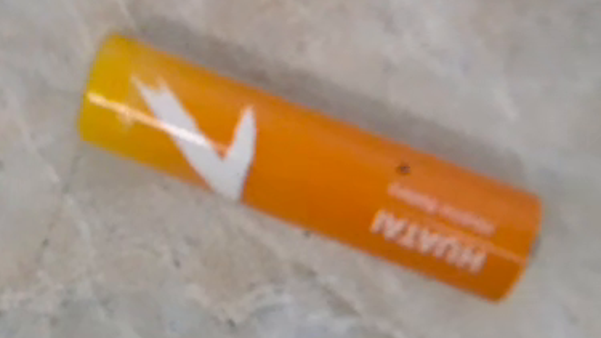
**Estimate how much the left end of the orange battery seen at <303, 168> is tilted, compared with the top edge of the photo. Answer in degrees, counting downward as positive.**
-22

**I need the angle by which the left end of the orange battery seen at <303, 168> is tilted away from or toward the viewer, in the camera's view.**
4° toward

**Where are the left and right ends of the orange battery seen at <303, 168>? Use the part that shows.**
<86, 82> and <528, 258>

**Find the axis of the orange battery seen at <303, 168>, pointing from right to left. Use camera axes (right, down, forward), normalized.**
[-0.93, -0.36, -0.07]

